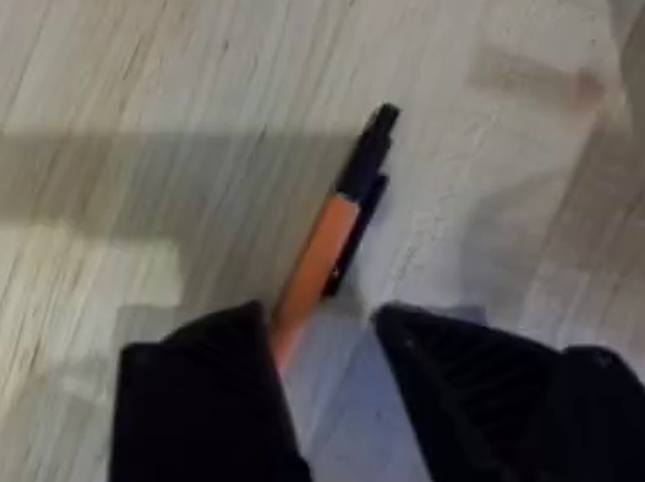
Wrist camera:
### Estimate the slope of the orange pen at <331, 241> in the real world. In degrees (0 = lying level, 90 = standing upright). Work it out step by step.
Ends: upper <396, 107>; lower <271, 366>
Axis, lower to upper (right, down, forward): [0.42, -0.90, 0.09]
Up: [0.25, -0.02, -0.97]
Result: 2 degrees.

